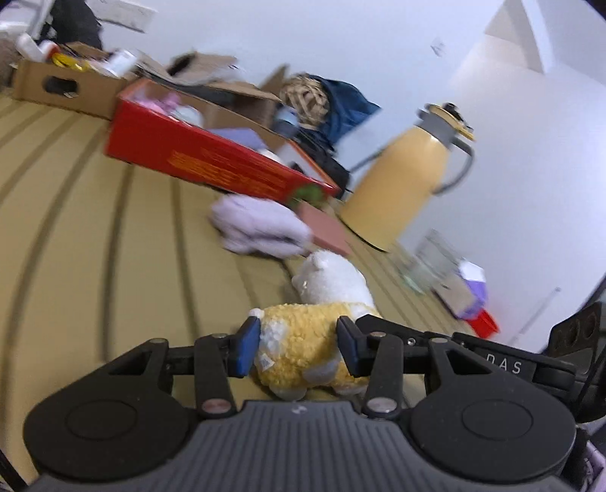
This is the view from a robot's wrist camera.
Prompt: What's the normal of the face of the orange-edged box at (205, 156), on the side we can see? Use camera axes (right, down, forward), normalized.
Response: x=0.33, y=0.68, z=-0.66

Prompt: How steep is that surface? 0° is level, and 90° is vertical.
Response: 86°.

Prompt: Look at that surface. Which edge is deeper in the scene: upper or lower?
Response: Lower.

